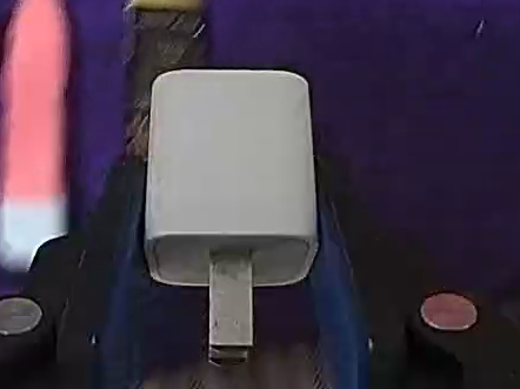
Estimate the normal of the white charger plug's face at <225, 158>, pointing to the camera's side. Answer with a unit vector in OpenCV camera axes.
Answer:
[0.02, -0.26, -0.96]
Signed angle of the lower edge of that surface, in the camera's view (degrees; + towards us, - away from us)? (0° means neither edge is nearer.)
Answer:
18
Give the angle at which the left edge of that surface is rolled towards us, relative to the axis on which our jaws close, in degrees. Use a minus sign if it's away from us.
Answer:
-2
